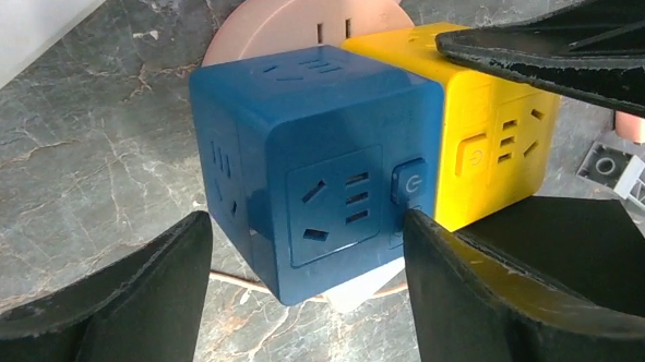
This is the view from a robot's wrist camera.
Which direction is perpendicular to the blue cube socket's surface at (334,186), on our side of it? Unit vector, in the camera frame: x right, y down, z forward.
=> x=0.54, y=0.34, z=-0.77
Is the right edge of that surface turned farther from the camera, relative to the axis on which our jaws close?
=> yes
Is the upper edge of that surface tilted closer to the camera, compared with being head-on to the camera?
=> yes
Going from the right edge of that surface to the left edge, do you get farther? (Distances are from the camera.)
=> no
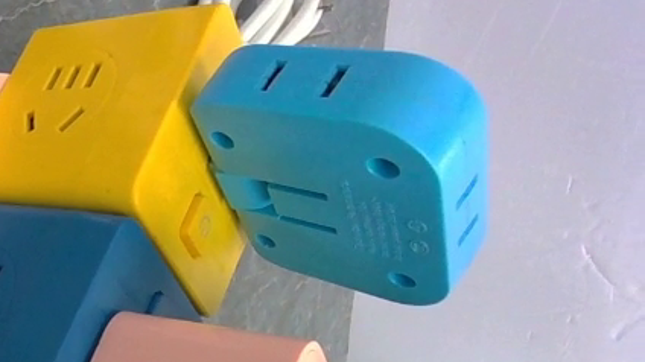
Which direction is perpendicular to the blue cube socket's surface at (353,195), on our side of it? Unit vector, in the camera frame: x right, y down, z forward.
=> x=-0.42, y=0.70, z=-0.58
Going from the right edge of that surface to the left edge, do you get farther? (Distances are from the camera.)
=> yes
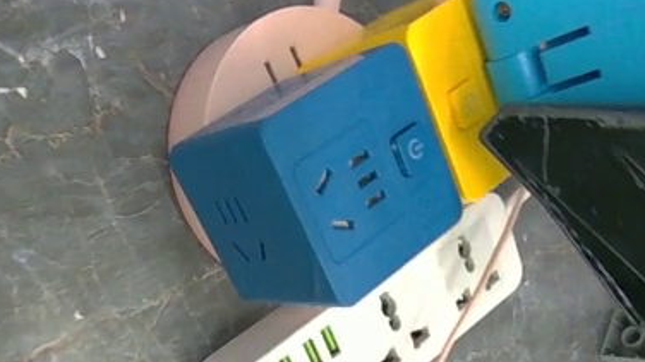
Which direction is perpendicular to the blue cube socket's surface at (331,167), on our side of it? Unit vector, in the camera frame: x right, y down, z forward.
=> x=0.54, y=-0.06, z=-0.84
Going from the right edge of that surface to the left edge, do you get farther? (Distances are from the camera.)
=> no
